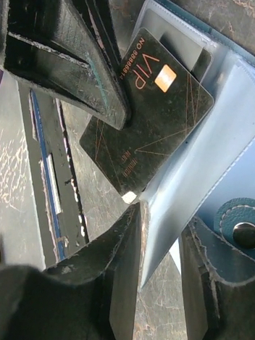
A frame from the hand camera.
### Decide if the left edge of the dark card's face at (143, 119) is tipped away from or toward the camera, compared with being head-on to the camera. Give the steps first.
Normal (right, down, forward): (-0.67, 0.22, -0.71)
Result: away

